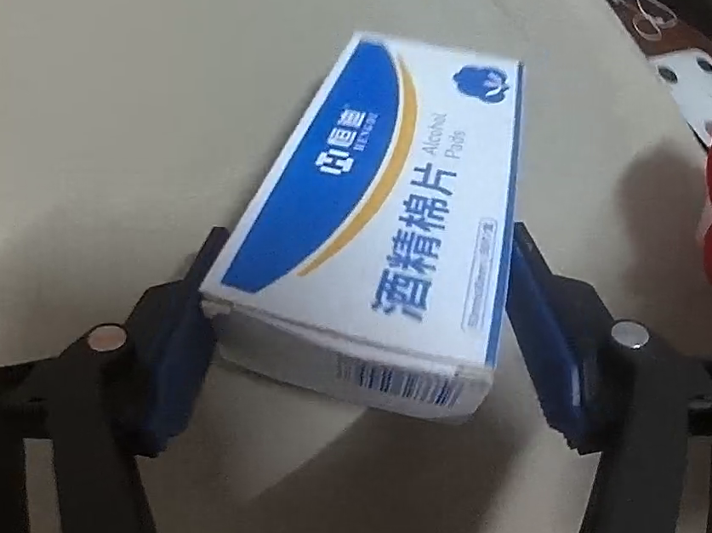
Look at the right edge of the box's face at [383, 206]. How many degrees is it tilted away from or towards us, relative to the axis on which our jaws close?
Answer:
Away from us by 1°
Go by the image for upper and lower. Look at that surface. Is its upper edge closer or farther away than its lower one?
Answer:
Farther away
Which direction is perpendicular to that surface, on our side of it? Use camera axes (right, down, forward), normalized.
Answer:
(0.01, -0.58, -0.82)
